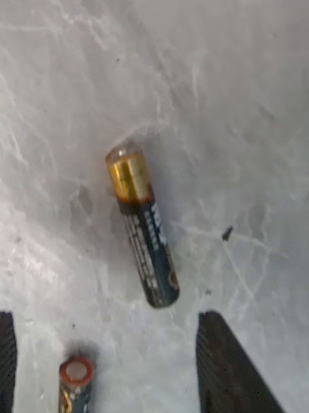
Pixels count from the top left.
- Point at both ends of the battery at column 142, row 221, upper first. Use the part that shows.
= column 121, row 143 and column 166, row 306
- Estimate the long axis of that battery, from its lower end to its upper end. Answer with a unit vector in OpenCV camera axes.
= [-0.24, -0.87, -0.43]
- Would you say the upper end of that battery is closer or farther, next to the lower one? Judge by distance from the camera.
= closer
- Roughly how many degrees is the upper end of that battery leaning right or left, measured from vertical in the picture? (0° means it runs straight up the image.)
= left by 15 deg
